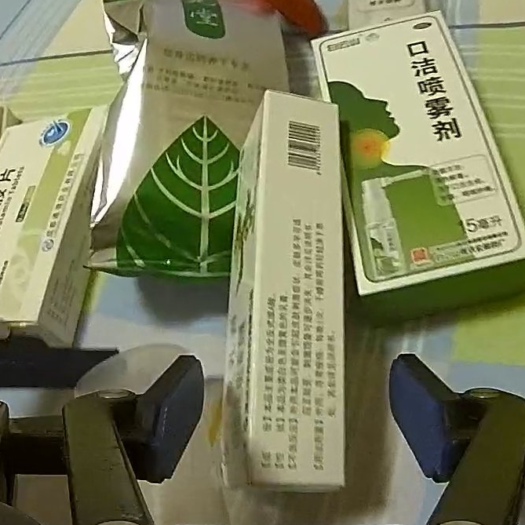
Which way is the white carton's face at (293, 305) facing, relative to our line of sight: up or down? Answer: up
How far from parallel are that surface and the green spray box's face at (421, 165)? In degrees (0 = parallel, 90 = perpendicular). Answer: 28 deg
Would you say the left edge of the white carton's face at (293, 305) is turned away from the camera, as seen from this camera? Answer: nope
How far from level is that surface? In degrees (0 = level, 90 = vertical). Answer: 30 deg
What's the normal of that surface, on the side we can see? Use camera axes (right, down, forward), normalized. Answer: [0.18, -0.40, -0.90]
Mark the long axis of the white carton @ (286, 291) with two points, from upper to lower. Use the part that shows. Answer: (295, 92) and (277, 489)
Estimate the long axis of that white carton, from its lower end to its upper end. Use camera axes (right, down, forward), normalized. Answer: [0.06, -0.91, 0.40]
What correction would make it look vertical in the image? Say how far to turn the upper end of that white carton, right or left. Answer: turn it left by 3 deg
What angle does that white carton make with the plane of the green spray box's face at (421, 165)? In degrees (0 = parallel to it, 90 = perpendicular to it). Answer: 1 deg
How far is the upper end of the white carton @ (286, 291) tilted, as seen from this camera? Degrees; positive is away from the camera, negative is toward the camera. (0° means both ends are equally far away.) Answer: 24
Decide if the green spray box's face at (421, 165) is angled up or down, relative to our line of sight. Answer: up
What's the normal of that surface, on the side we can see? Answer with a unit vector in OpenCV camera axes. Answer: [-0.30, -0.42, -0.86]
